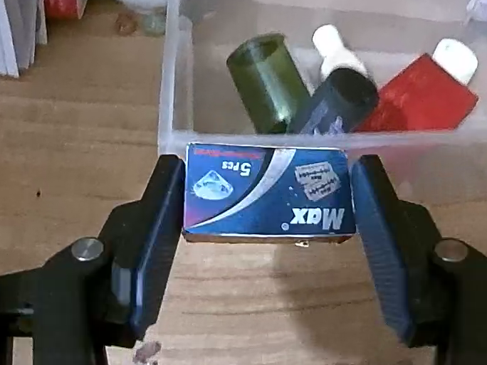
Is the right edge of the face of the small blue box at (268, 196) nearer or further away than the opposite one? Further away.
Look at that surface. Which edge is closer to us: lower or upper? The lower edge.
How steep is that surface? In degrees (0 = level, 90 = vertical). 15 deg.
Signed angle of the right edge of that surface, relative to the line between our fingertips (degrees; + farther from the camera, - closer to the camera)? 10
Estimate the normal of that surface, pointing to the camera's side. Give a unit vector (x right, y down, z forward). x=0.13, y=-0.31, z=-0.94
